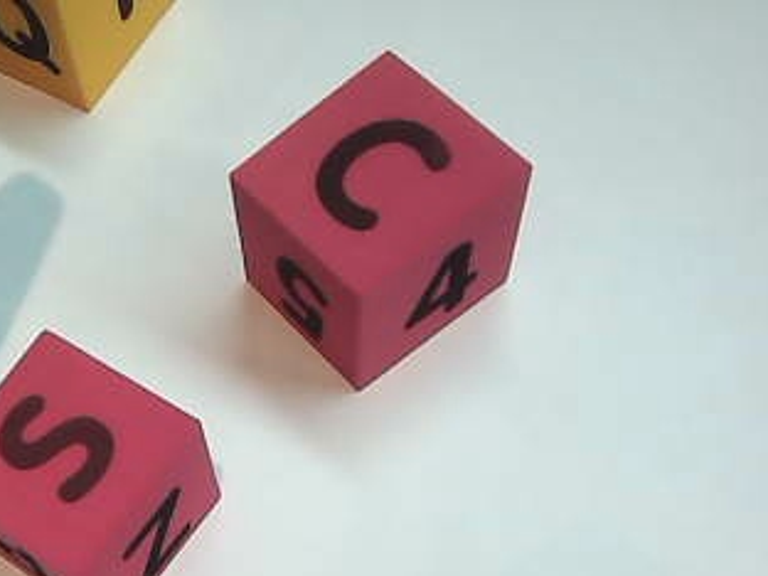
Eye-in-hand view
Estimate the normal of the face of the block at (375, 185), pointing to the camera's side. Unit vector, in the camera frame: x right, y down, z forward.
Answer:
(0.00, -0.50, -0.86)
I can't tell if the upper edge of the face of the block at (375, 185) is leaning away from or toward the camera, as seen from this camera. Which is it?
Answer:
away from the camera
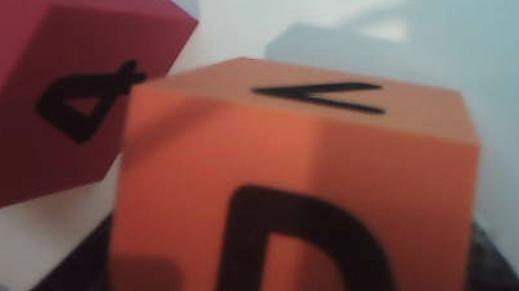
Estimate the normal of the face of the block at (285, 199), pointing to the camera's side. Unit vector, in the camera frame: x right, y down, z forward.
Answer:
(-0.25, 0.23, -0.94)
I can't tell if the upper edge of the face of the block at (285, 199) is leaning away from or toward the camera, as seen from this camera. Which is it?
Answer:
toward the camera
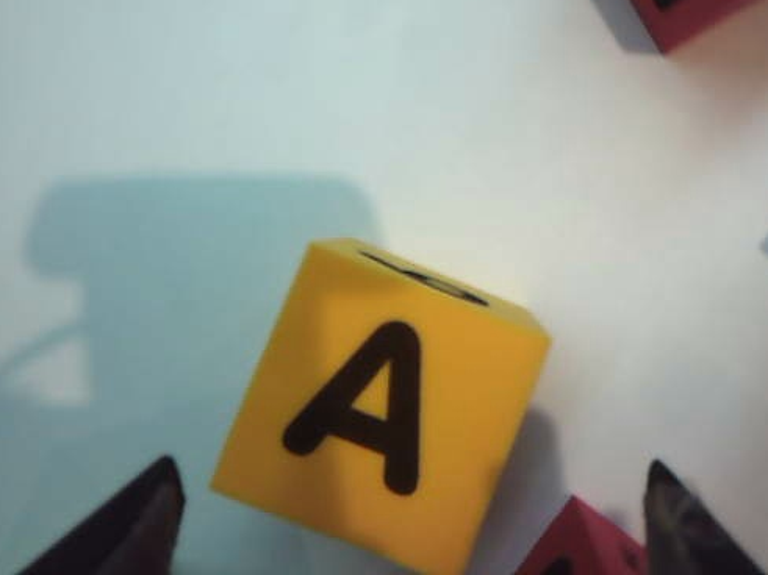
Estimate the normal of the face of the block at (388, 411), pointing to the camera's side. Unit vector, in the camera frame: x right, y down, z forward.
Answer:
(-0.10, 0.08, -0.99)
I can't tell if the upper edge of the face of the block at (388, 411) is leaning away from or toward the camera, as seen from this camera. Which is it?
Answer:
toward the camera
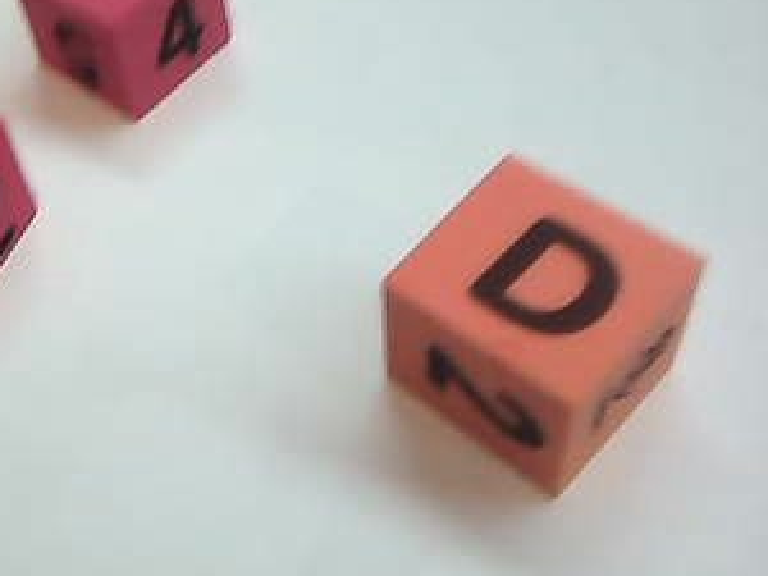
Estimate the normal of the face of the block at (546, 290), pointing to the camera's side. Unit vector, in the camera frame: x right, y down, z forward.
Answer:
(0.00, -0.52, -0.85)
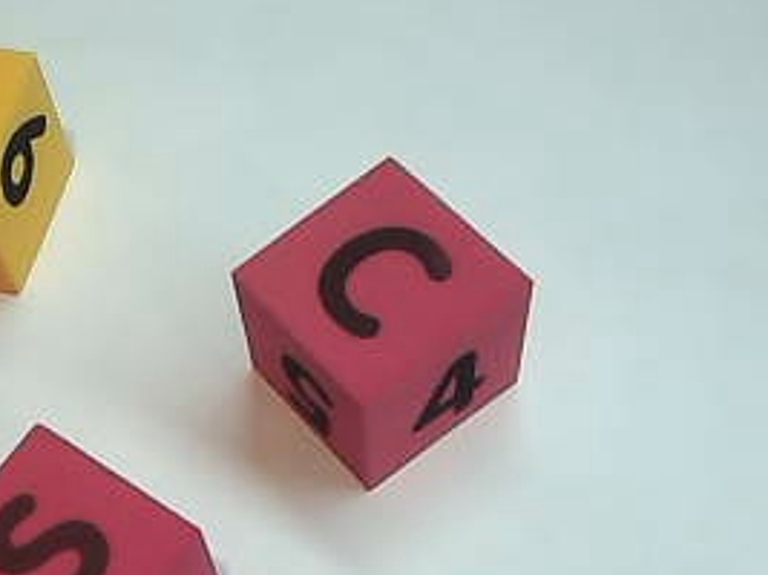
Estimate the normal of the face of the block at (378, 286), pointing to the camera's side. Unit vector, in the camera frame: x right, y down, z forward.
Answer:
(-0.02, -0.51, -0.86)
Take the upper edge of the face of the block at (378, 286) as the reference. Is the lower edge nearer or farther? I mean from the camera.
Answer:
nearer
